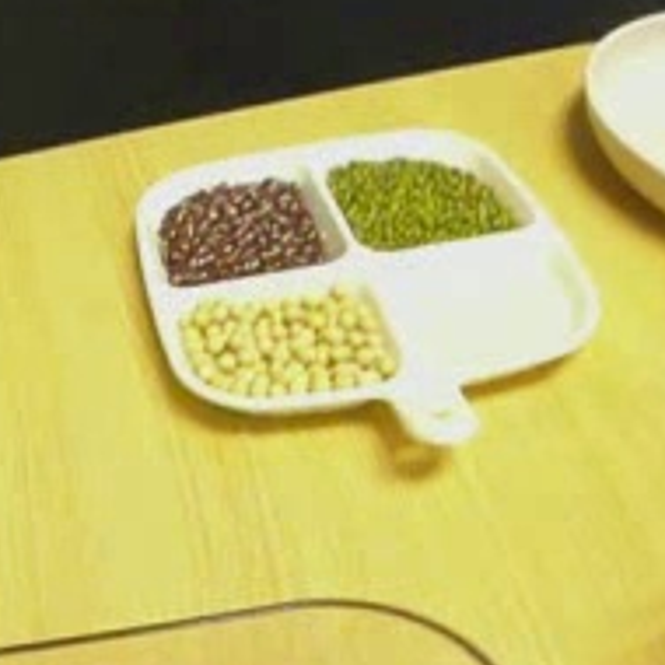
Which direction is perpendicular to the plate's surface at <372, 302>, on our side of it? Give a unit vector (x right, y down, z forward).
(-0.01, -0.75, -0.66)

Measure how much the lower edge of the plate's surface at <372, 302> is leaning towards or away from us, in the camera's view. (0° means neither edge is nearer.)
towards by 51 deg

